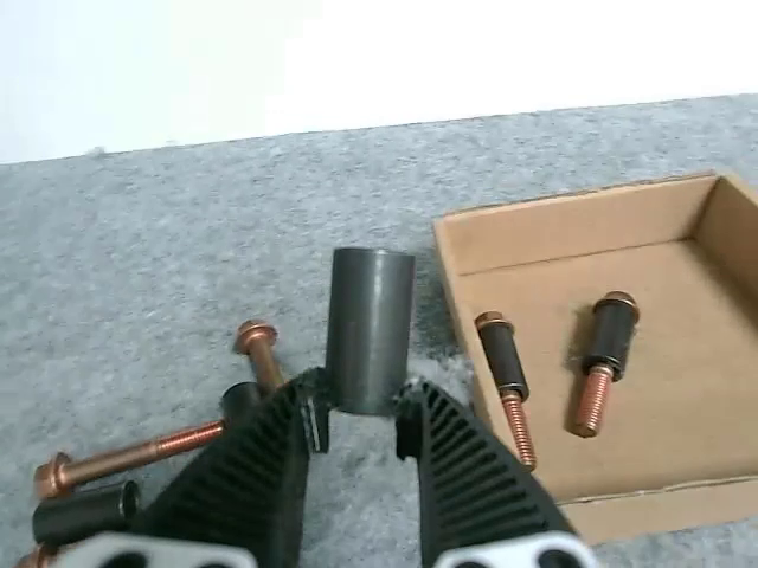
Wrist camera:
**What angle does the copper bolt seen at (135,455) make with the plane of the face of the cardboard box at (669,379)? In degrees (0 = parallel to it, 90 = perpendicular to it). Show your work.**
Ends: right (224,430); left (33,482)
Axis, left to right (right, down, forward): [0.95, -0.22, 0.21]
Other normal: [-0.11, -0.73, -0.67]
Result: 5 deg

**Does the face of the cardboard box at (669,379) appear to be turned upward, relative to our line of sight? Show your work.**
Normal (right, down, forward): [-0.11, -0.73, -0.67]
Result: yes

